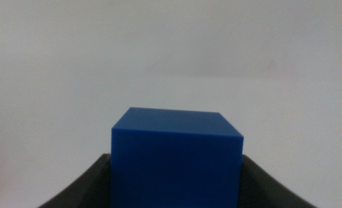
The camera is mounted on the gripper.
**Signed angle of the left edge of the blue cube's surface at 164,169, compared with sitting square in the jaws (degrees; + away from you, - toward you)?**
-5

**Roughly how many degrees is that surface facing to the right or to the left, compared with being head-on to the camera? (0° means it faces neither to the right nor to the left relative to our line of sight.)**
6 degrees right

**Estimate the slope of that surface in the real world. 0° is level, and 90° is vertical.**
8 degrees

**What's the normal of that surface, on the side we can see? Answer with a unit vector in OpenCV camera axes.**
x=0.13, y=0.02, z=-0.99

